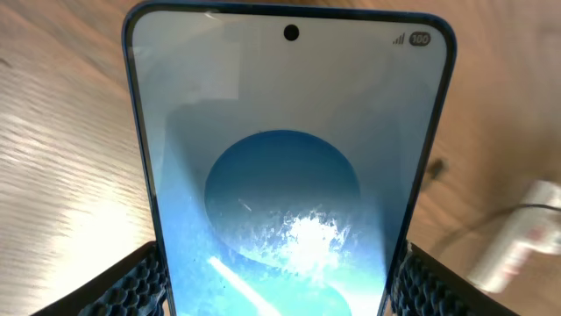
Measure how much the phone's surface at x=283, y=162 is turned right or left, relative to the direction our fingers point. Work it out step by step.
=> Normal (right, down, forward): (-0.01, 0.40, -0.91)
Fingers: (0.01, -0.44, 0.90)
Result: 0 degrees
